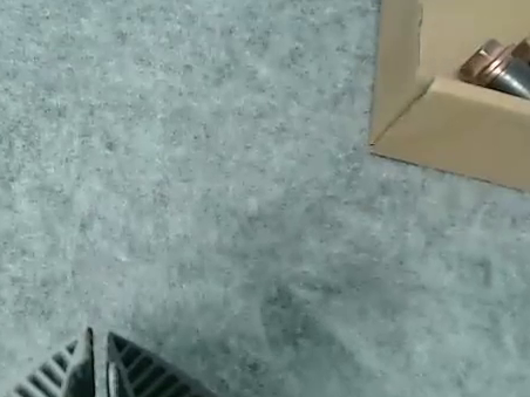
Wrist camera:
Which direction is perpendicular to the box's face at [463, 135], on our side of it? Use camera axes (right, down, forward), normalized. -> [-0.19, 0.83, -0.52]
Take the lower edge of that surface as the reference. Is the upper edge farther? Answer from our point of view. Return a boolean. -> false
